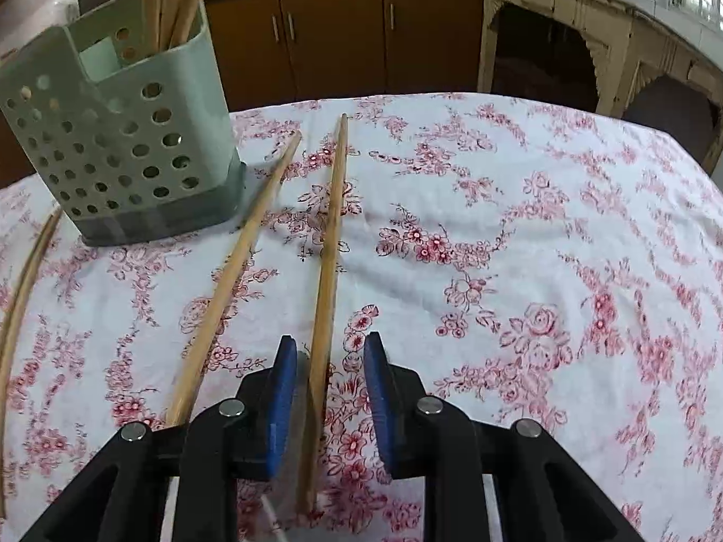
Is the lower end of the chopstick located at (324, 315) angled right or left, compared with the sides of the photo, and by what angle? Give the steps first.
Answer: Ends: lower (304, 513); upper (344, 113)
Result: 6 degrees left
